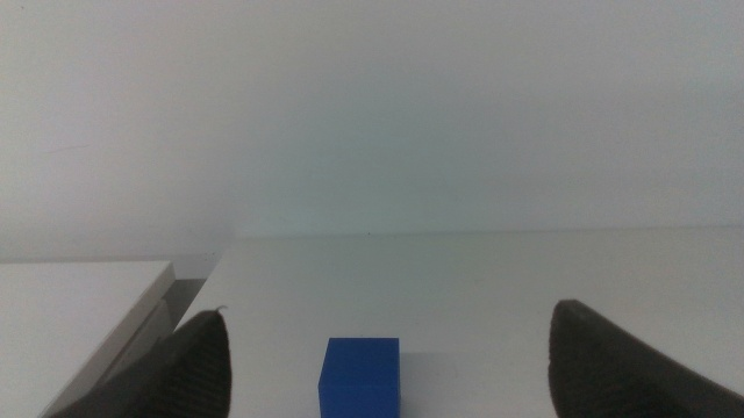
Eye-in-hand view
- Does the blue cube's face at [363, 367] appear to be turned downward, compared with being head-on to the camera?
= No
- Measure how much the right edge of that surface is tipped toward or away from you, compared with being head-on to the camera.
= 6 deg toward
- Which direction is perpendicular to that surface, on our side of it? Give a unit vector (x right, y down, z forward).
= [-0.06, -0.87, -0.49]
